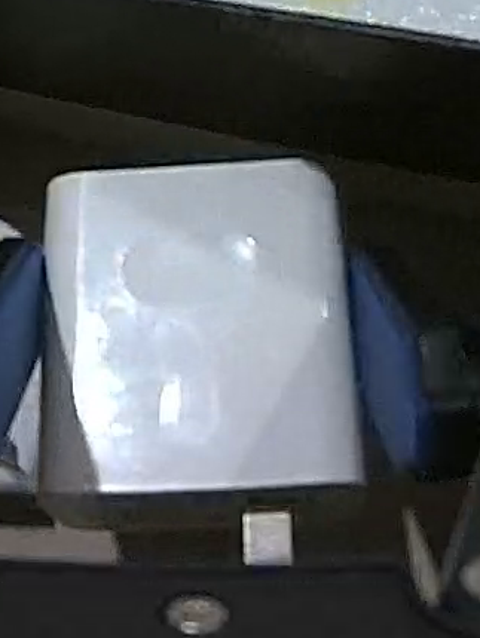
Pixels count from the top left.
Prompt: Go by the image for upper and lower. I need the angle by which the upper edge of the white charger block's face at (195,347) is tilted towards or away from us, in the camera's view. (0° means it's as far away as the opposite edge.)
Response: 19 degrees away from us

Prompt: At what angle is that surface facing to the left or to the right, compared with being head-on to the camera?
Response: 4 degrees to the left

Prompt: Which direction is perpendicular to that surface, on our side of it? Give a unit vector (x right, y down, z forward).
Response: [-0.03, -0.35, -0.94]

